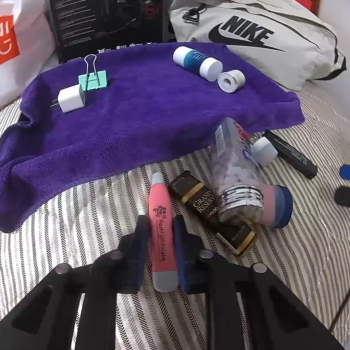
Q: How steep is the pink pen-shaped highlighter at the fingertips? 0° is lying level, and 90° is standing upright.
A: 1 degree
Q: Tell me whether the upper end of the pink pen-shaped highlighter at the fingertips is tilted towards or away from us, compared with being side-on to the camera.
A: Away
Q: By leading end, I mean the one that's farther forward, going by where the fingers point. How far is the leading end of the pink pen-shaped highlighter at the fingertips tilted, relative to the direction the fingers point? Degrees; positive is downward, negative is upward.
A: -45
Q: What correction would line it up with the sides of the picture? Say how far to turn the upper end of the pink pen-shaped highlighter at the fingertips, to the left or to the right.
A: Turn it 5 degrees right
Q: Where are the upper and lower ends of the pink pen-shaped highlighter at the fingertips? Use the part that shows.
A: <157, 172> and <167, 292>
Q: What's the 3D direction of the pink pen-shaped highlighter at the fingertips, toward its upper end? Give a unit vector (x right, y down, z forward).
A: [-0.12, -0.86, 0.49]
